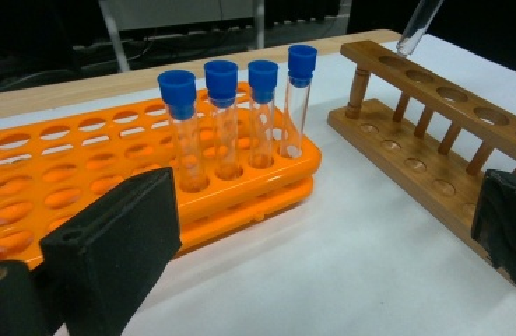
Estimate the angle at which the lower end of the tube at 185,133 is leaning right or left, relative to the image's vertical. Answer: 9° right
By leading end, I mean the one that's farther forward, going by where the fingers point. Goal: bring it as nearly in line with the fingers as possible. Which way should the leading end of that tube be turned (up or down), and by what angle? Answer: turn it 62° up
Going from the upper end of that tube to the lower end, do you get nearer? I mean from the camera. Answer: no
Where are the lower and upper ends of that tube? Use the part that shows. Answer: 194,192 and 175,70
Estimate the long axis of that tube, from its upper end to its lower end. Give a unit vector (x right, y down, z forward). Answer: [-0.04, 0.70, 0.71]
